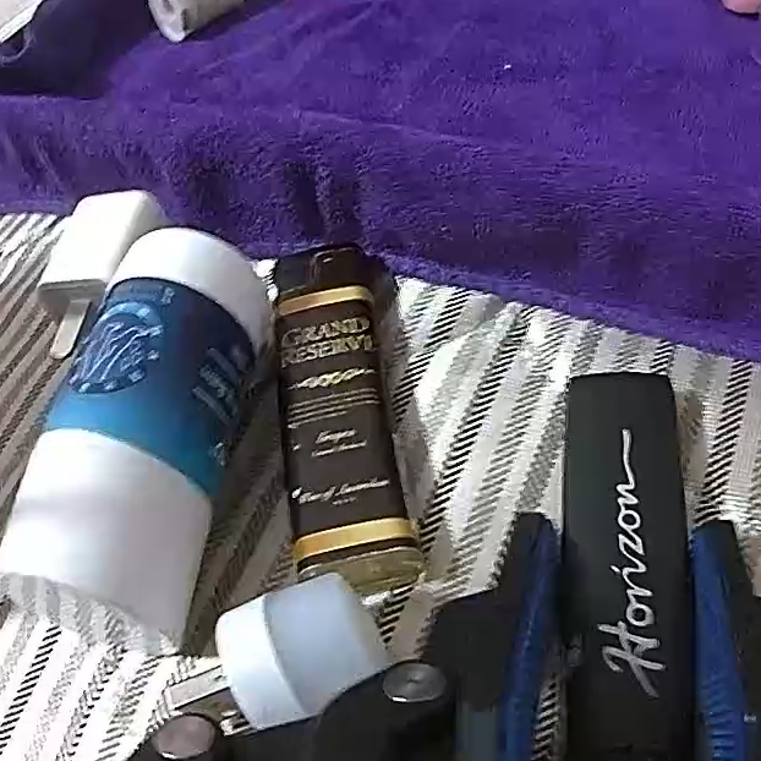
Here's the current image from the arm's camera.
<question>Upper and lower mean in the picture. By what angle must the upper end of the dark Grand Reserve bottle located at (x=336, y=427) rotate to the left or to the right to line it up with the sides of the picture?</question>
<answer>turn it 6 degrees right</answer>
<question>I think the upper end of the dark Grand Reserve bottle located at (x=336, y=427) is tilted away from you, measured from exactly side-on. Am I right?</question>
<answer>yep</answer>
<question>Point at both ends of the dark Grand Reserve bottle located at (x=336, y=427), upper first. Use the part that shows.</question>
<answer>(x=321, y=248) and (x=361, y=604)</answer>
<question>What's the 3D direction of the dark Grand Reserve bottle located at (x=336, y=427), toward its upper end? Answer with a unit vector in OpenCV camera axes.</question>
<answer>(-0.12, -0.78, 0.62)</answer>
